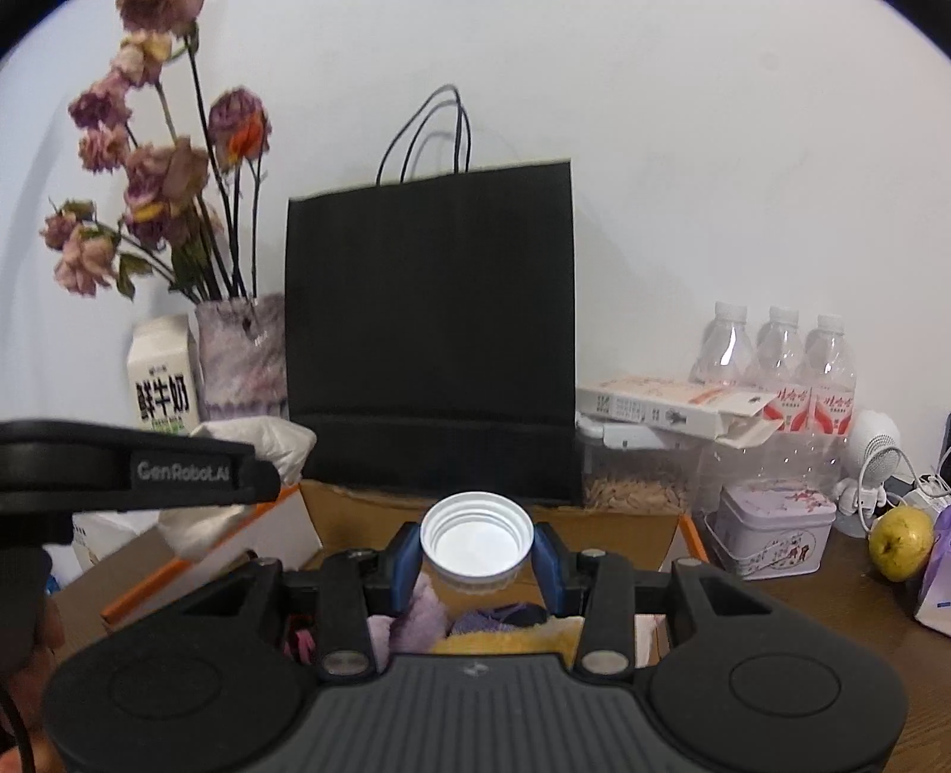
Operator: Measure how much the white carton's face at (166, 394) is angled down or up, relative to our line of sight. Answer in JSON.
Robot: {"direction": "down", "degrees": 9}
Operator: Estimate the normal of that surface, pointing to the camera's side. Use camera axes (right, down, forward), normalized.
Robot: [0.44, 0.14, -0.89]
